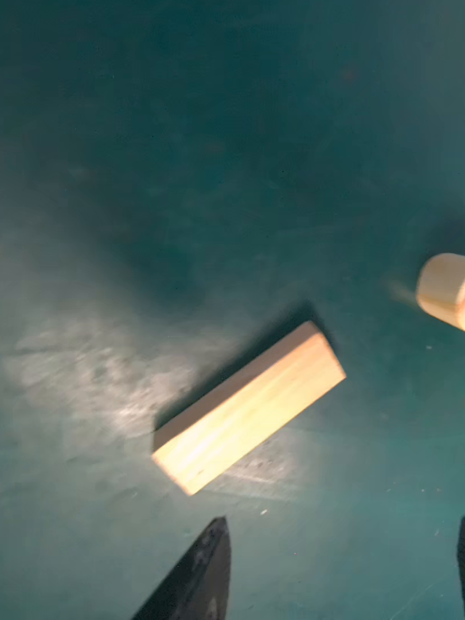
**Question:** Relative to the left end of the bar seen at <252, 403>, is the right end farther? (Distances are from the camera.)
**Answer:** no

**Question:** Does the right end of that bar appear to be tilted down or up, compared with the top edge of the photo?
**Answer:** up

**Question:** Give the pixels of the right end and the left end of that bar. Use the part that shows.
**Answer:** <330, 344> and <161, 473>

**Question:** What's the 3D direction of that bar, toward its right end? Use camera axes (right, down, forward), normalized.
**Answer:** [0.82, -0.56, -0.10]

